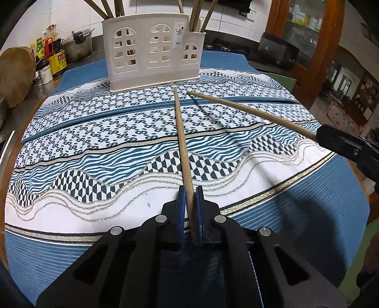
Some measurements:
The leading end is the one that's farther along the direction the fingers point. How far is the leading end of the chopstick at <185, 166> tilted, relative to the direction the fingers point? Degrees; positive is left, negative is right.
9
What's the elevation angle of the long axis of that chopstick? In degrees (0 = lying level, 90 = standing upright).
1°
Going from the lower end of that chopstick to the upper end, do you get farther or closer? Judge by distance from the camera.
farther
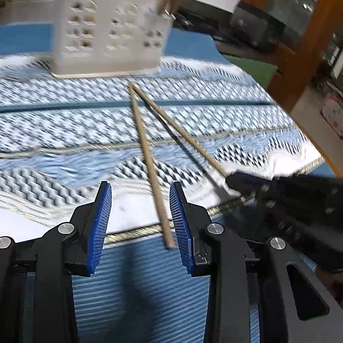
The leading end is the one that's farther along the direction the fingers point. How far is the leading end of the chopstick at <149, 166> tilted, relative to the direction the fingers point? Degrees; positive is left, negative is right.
12
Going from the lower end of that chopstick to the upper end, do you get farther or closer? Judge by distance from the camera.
farther
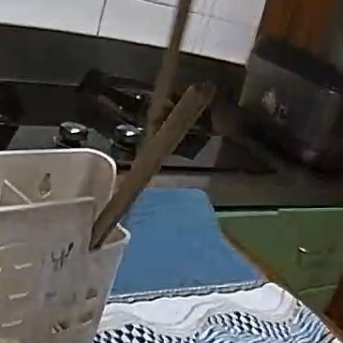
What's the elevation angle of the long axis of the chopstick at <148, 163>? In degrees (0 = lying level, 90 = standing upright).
64°
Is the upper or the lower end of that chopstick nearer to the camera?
upper
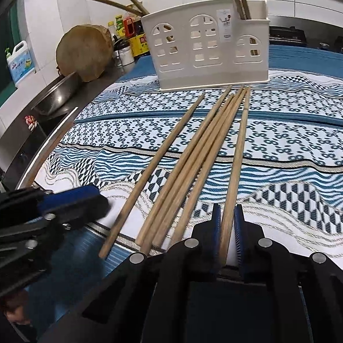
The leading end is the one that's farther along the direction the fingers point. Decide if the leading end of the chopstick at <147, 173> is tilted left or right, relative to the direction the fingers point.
right
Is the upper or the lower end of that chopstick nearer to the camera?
lower
